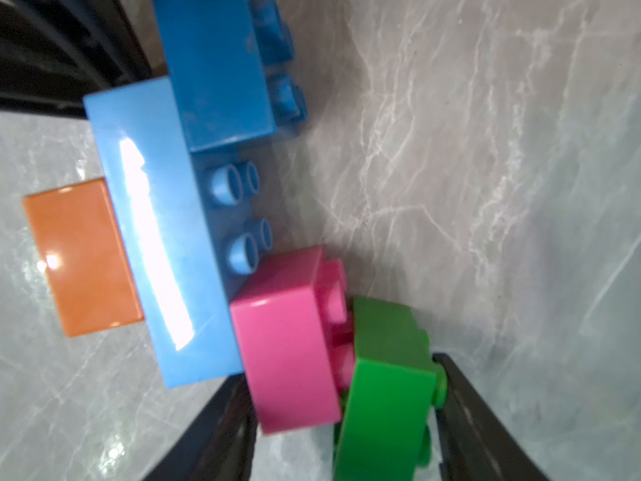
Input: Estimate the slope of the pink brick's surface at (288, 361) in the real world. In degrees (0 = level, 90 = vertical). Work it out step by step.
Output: Normal (right, down, forward): [-0.07, 0.26, -0.96]
Up: [-0.08, 0.26, -0.96]
Result: 1 degree.
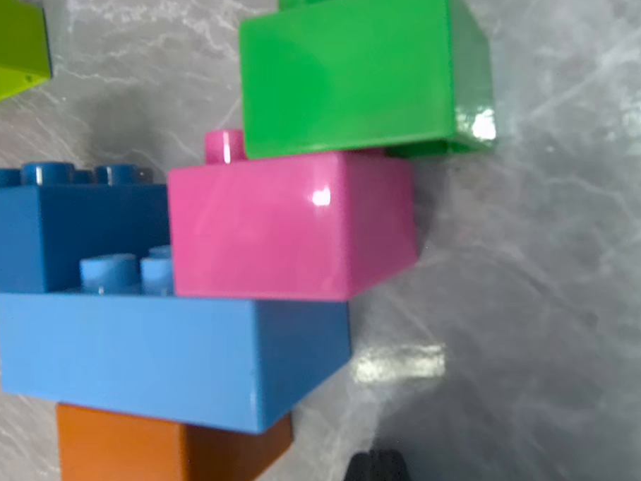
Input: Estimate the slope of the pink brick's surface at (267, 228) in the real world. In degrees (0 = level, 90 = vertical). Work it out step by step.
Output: Normal (right, down, forward): [-0.46, 0.10, -0.88]
Up: [-0.49, 0.10, -0.87]
Result: 2 degrees.
